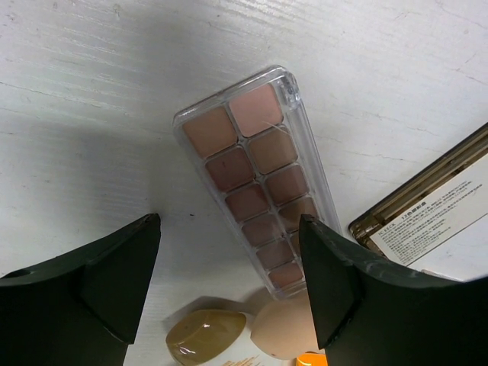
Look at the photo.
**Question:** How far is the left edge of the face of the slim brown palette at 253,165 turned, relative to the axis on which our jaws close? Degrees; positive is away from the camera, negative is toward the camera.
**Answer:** -11

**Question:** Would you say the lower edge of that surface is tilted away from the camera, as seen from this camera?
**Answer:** yes

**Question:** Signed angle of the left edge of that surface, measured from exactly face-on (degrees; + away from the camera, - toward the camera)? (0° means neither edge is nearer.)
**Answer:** -14

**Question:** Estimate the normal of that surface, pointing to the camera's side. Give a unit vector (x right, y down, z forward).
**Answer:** x=0.19, y=0.51, z=-0.84

